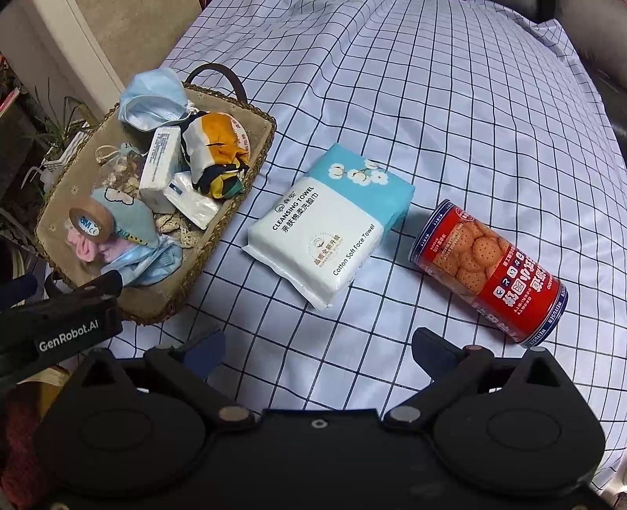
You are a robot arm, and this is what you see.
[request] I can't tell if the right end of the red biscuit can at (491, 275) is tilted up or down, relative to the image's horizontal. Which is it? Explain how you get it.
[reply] Ends: right (554, 327); left (423, 227)
Result: down
